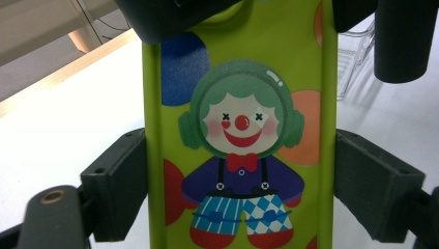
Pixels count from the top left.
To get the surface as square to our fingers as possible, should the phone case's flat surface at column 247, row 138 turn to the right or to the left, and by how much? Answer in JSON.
{"turn": "left", "degrees": 1}
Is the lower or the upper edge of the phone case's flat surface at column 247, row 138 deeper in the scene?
The lower edge.
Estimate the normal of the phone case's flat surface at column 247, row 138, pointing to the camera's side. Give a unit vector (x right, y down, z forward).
(0.01, 0.10, -0.99)
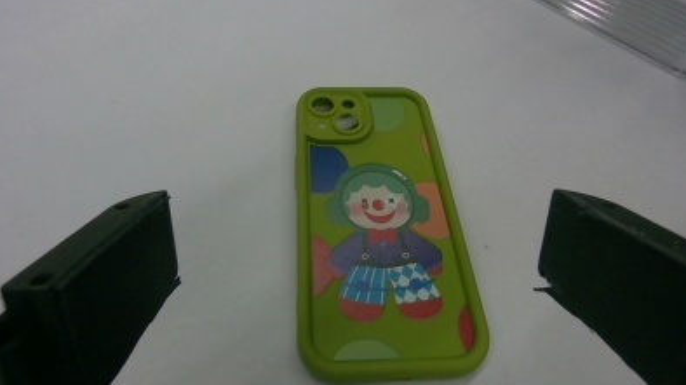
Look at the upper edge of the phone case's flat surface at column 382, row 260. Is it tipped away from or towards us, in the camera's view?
Away.
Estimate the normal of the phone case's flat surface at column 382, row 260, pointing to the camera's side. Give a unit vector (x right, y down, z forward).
(0.09, -0.53, -0.84)
